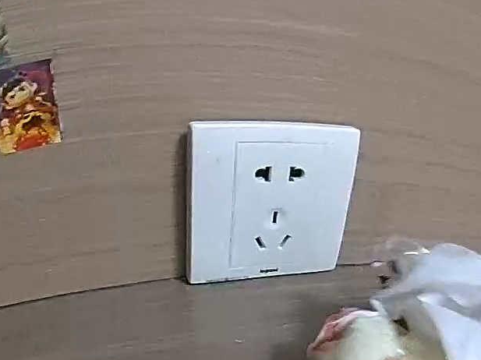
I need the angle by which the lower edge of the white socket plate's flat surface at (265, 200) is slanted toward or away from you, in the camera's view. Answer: 20° away
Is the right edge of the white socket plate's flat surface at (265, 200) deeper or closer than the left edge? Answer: deeper
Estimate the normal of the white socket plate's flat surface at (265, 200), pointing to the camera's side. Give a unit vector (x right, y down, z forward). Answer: (0.30, 0.29, -0.91)
